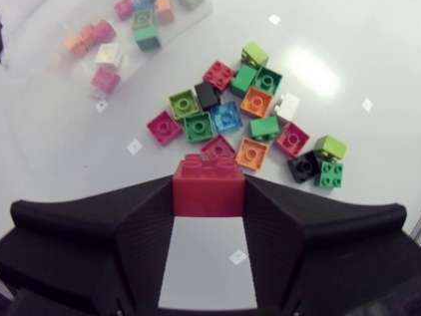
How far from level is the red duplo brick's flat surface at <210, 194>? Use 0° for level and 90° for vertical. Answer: 20 degrees.
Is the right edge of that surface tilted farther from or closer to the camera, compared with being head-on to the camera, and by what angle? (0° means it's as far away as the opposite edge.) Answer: 1 degree farther from the camera.
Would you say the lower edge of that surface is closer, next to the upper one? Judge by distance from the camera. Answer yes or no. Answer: No.
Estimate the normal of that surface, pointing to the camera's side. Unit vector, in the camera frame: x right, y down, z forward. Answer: (0.01, 0.27, -0.96)
